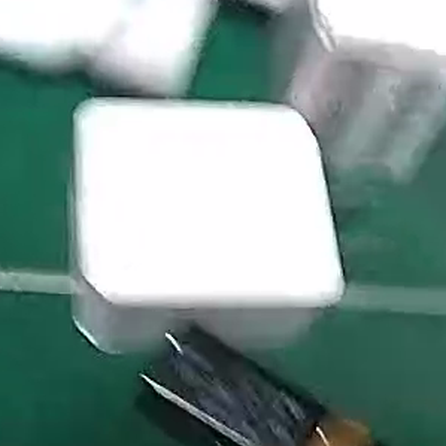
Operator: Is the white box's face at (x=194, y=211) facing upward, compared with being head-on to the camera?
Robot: yep
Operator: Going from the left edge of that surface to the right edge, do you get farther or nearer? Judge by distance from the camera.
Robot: farther
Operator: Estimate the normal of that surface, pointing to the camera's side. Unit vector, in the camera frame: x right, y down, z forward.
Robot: (0.20, -0.50, -0.84)
